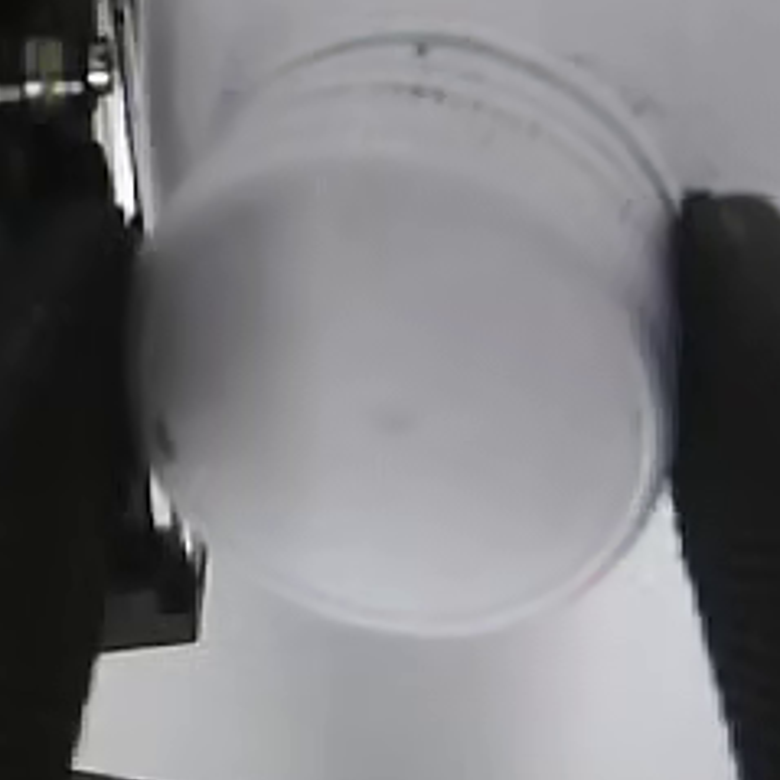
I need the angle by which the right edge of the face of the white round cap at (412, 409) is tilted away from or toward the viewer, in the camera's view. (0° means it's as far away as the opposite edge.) 12° toward
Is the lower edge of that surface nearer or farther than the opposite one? farther
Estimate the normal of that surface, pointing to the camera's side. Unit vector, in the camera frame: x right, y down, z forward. (-0.18, 0.56, -0.81)
